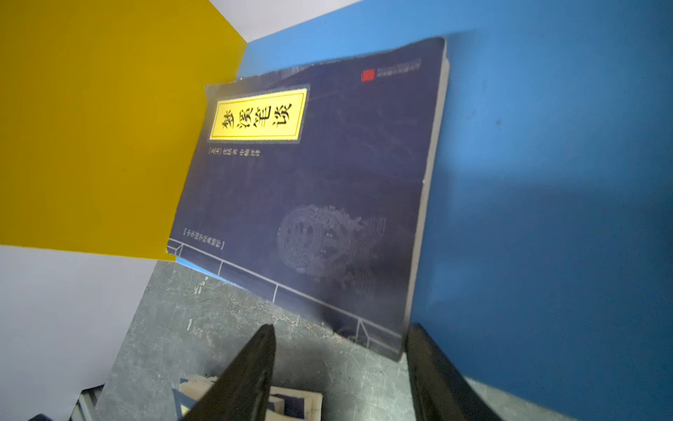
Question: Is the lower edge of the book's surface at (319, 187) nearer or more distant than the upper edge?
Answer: Nearer.

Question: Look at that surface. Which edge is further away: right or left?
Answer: The left edge.

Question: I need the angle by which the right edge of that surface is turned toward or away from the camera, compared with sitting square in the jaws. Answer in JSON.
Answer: {"direction": "toward", "degrees": 30}

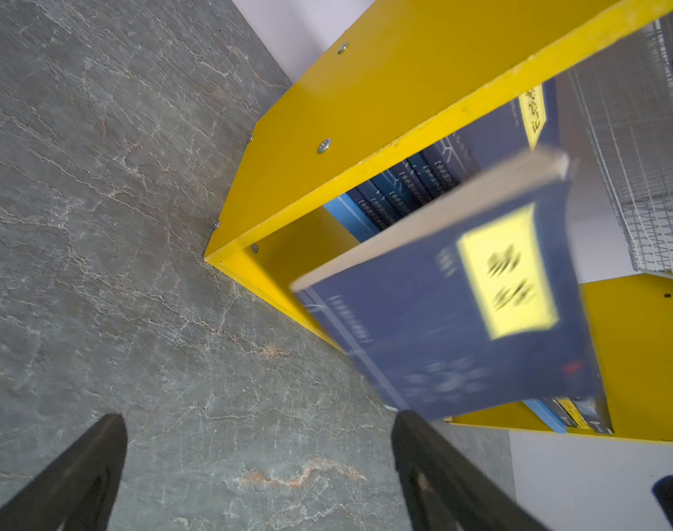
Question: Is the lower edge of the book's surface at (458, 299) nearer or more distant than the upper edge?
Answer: More distant.

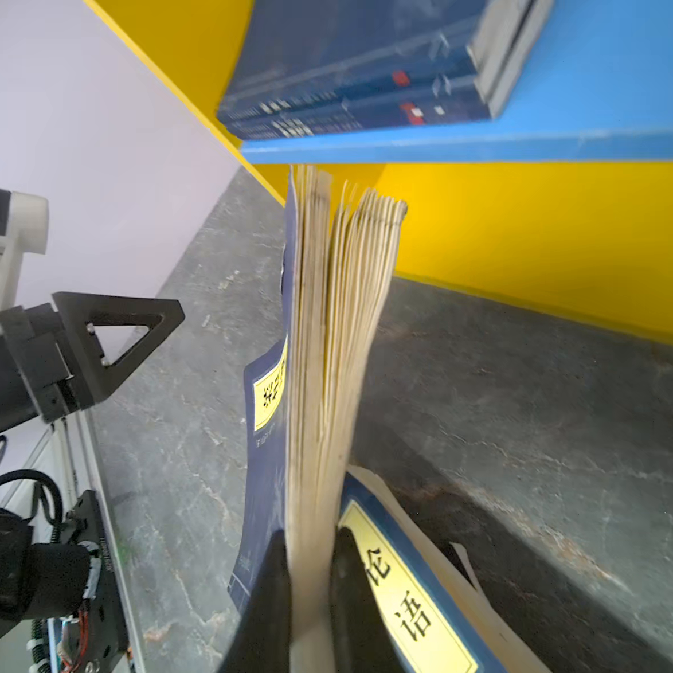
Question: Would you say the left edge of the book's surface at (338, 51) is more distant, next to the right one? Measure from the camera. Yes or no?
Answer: Yes.

